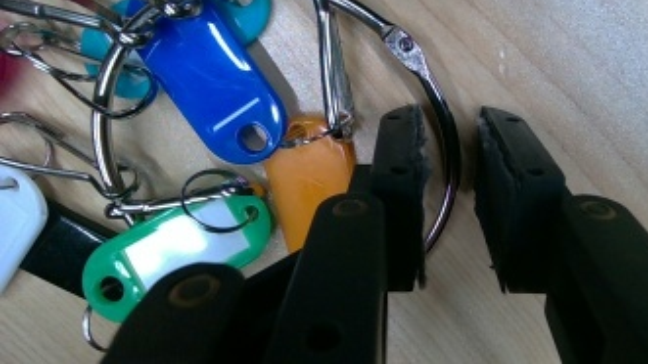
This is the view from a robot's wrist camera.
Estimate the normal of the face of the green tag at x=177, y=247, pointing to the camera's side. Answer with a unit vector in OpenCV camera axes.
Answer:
x=-0.16, y=0.25, z=-0.96
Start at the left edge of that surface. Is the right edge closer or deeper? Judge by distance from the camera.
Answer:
closer
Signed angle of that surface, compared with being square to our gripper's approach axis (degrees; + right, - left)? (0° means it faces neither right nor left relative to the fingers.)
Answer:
2
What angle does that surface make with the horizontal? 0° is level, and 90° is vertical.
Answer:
6 degrees
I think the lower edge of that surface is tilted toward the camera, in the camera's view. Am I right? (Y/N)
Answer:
N
